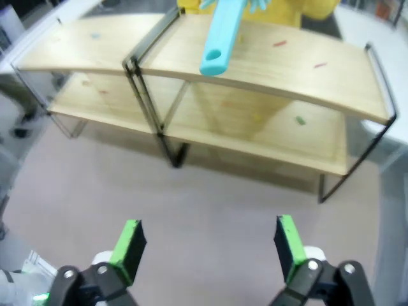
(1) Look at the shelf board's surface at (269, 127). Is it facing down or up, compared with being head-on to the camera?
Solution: Up.
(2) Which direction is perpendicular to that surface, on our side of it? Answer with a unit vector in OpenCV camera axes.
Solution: (-0.10, -0.47, -0.88)
